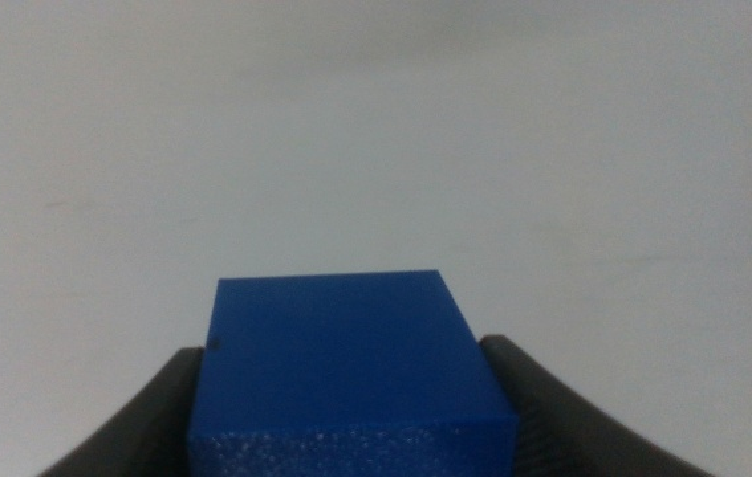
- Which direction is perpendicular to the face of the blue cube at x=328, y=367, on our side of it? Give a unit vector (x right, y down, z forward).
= x=0.09, y=-0.93, z=-0.36
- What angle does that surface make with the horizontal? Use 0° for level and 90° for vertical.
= 84 degrees.
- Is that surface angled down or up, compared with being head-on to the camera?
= Up.
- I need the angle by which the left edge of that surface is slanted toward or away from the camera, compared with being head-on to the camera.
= 7 degrees toward the camera.
